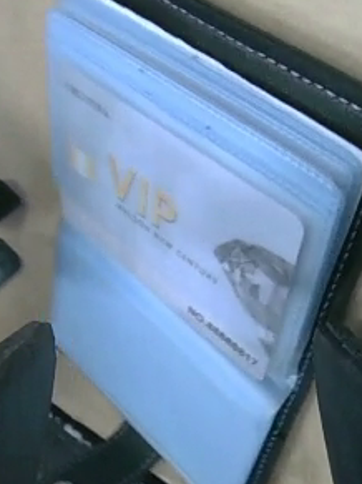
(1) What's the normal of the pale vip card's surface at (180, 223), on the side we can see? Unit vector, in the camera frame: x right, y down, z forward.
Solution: (-0.73, 0.40, -0.56)
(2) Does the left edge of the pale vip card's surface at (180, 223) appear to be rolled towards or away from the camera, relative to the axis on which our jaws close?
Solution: Away
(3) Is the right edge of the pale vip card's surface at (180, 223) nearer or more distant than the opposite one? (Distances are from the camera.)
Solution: Nearer
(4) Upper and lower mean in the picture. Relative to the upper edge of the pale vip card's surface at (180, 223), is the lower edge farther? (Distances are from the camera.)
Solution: Yep
